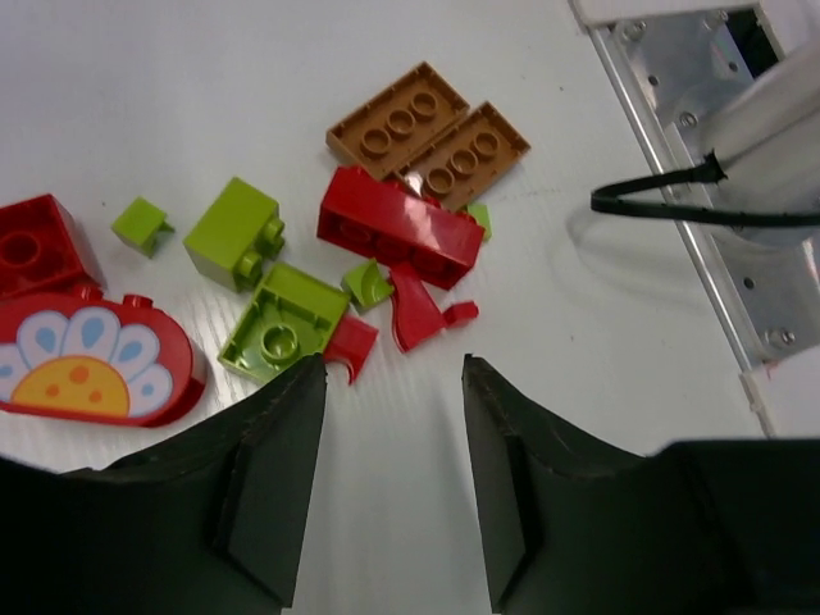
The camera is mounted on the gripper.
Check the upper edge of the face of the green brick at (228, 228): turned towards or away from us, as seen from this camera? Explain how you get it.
Normal (right, down, forward): x=0.21, y=-0.24, z=-0.95
Result: Away.
